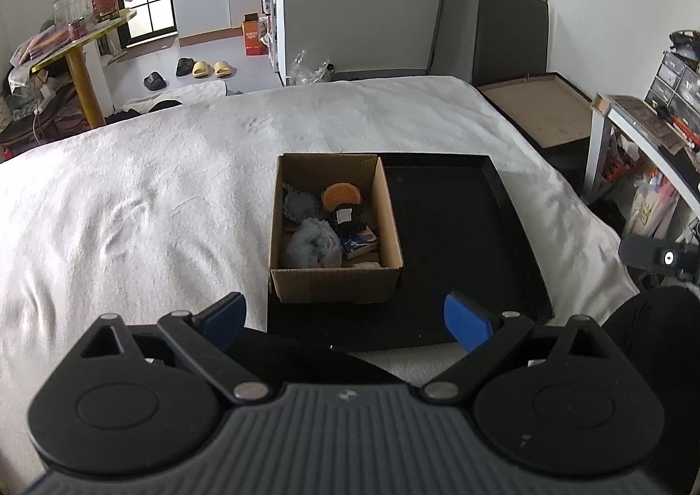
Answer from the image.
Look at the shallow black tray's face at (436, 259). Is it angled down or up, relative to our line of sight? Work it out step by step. Normal (right, down, forward): (0.06, -0.56, -0.82)
Result: up
